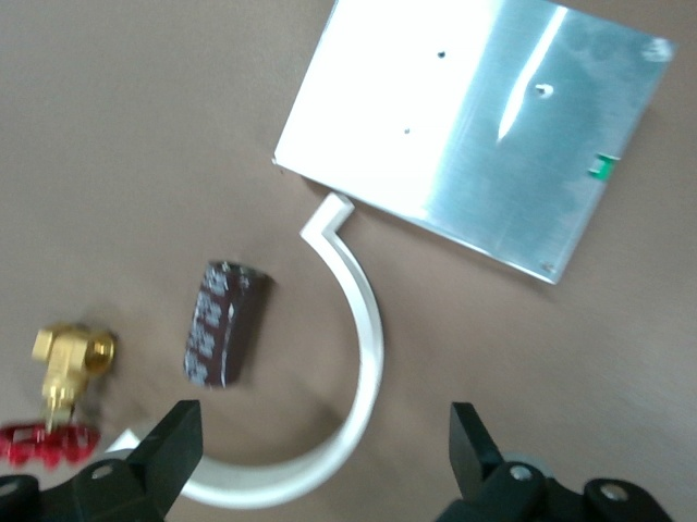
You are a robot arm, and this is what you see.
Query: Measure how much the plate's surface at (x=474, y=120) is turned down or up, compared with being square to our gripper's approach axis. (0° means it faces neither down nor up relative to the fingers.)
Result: 1° down
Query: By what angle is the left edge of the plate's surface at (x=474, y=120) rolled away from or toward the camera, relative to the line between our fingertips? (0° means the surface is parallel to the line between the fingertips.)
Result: 12° away from the camera
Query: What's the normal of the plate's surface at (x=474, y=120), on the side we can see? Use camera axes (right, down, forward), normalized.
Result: (-0.21, 0.10, -0.97)
